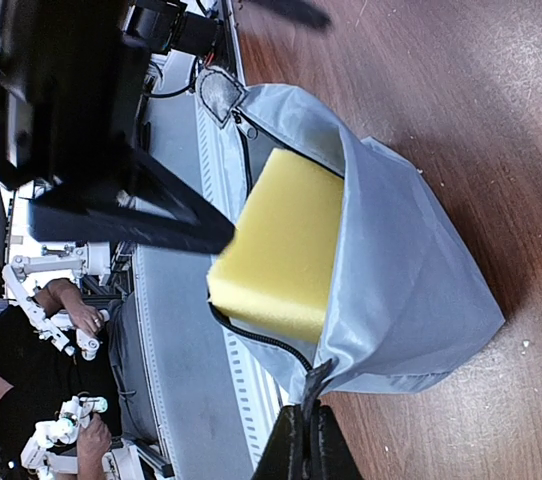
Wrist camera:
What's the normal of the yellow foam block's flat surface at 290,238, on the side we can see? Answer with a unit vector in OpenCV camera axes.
x=-0.05, y=-0.47, z=-0.88
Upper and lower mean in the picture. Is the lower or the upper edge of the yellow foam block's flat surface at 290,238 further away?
The upper edge.
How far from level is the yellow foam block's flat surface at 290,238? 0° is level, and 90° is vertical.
55 degrees.
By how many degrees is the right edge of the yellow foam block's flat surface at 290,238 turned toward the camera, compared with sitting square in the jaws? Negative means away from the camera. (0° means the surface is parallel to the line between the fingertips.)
-3
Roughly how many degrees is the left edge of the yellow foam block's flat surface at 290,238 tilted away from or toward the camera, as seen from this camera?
0 degrees.
